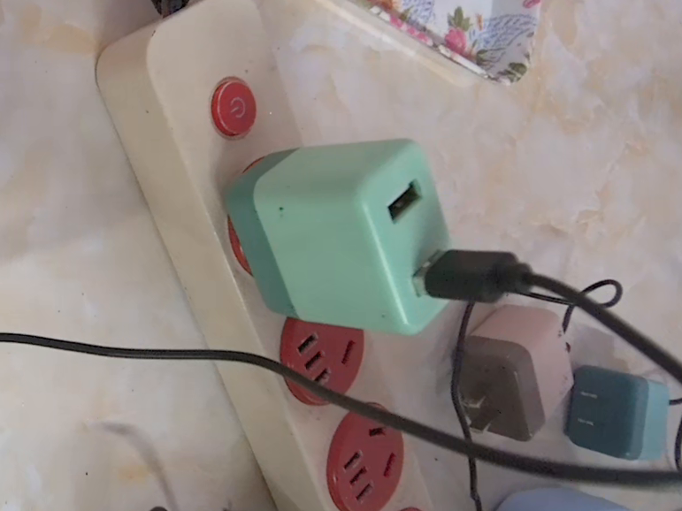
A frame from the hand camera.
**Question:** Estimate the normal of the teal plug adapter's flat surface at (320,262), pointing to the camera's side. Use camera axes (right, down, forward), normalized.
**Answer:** [-0.47, 0.54, -0.70]

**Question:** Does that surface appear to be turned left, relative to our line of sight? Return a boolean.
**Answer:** true

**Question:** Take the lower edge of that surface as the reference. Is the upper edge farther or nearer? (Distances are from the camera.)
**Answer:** nearer

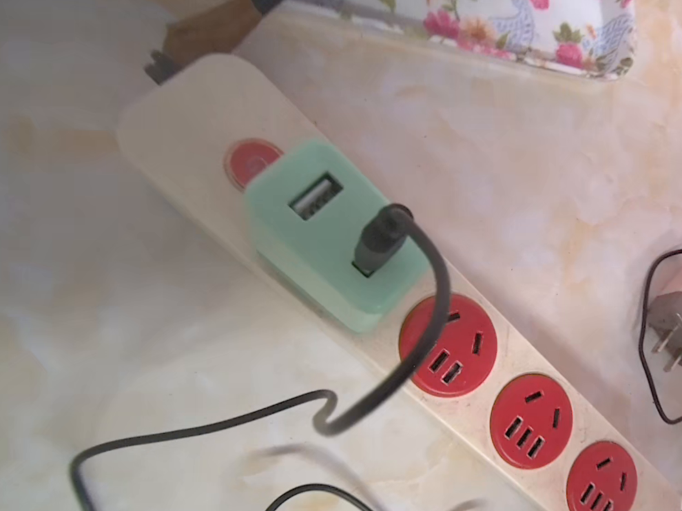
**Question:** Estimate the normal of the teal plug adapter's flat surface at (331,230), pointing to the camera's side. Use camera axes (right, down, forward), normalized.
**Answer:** [0.00, -0.22, -0.98]

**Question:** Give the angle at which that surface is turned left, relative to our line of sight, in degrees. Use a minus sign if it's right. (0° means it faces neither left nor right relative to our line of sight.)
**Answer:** 1

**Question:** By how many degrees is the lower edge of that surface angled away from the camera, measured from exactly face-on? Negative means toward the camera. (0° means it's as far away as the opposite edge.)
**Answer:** -15

